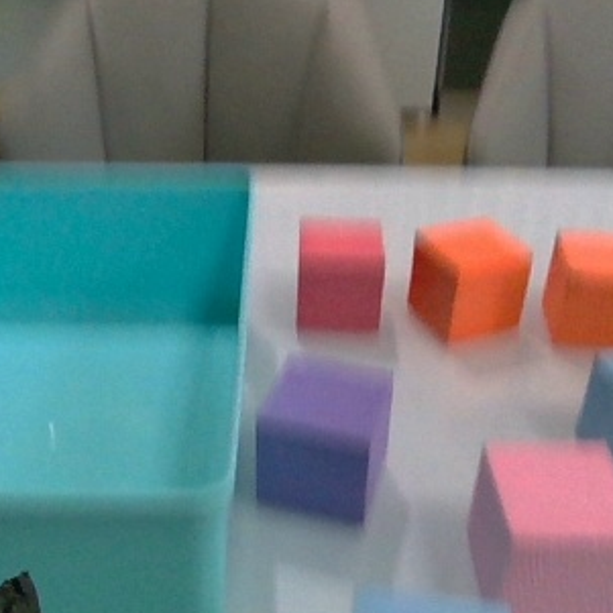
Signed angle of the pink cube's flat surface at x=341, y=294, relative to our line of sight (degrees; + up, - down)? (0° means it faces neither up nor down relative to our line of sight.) -31
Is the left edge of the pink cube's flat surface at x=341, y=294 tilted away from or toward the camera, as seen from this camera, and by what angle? toward by 2°
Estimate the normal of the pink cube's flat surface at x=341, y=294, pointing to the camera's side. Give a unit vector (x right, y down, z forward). x=0.00, y=0.52, z=-0.85
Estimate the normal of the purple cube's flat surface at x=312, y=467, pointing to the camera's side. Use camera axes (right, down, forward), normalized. x=-0.26, y=0.51, z=-0.82
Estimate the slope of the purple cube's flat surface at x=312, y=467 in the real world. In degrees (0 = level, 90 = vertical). 88°
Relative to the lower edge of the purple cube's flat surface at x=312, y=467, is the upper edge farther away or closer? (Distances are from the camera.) closer
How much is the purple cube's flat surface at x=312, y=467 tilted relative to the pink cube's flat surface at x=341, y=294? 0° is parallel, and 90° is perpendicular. 15°
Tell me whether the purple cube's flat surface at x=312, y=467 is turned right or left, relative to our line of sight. left
